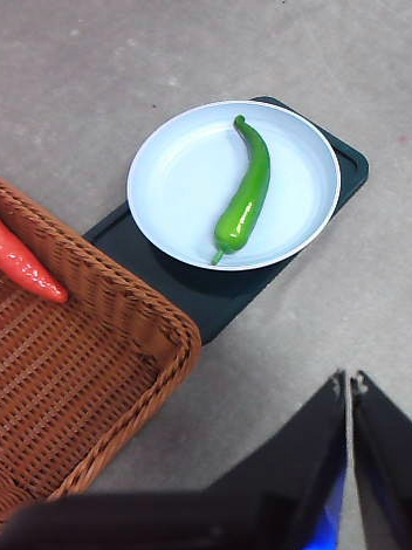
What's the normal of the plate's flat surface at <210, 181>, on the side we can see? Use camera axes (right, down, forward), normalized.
(-0.20, -0.47, -0.86)

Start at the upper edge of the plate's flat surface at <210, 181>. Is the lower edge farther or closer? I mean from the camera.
closer

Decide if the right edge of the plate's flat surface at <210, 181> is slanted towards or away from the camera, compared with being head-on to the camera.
towards the camera

